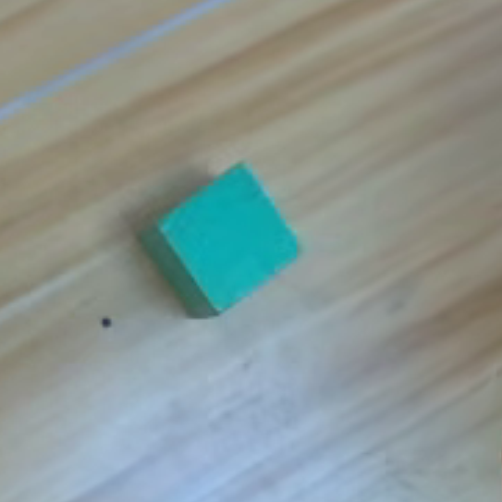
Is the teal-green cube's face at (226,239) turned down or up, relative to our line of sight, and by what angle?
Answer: 7° up
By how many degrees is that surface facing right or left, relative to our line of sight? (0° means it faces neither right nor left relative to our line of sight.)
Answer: 14° right
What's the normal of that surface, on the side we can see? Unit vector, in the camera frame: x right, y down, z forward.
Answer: (0.27, -0.10, -0.96)
